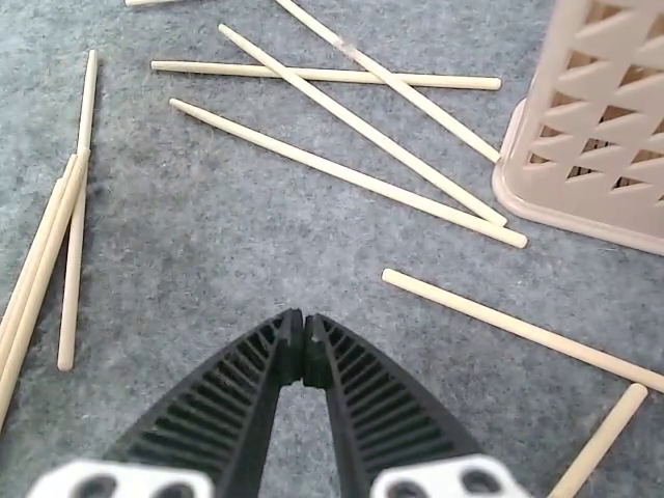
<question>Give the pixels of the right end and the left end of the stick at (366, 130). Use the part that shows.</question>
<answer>(504, 224) and (218, 27)</answer>
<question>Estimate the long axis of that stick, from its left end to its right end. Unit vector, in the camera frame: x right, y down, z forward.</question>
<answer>[0.70, 0.60, -0.40]</answer>
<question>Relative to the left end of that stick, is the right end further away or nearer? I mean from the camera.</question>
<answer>nearer</answer>
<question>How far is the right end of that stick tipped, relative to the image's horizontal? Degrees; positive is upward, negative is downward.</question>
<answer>-35</answer>
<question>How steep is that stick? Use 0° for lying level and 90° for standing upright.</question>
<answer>1 degree</answer>
